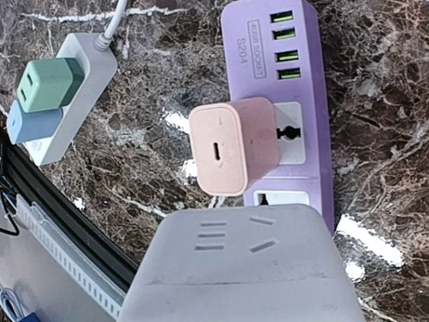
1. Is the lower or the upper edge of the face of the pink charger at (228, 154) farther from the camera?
the lower edge
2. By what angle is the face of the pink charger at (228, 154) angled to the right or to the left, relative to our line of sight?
29° to the left
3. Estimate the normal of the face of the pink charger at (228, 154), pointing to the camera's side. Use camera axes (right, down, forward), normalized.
[-0.51, 0.25, -0.83]
